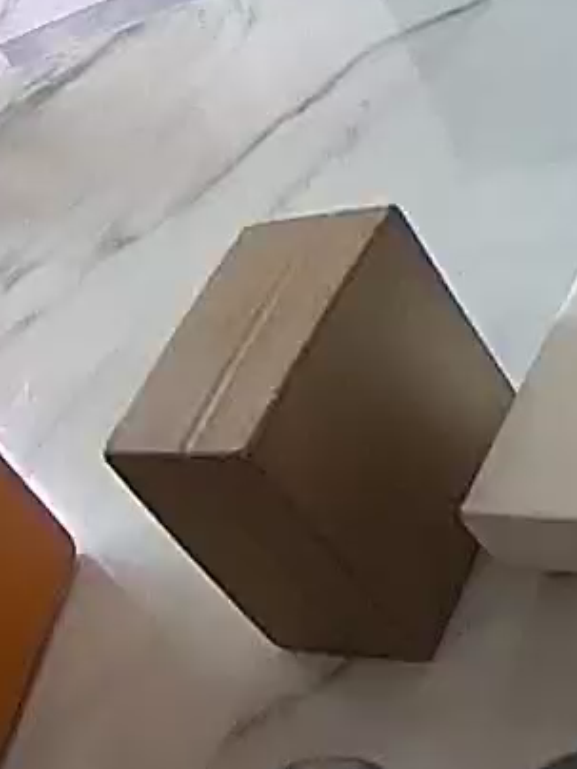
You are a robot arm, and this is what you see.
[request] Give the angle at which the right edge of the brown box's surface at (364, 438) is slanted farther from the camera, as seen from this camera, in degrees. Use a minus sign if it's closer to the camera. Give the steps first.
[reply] Normal (right, down, forward): (0.67, -0.05, -0.74)
Result: 45
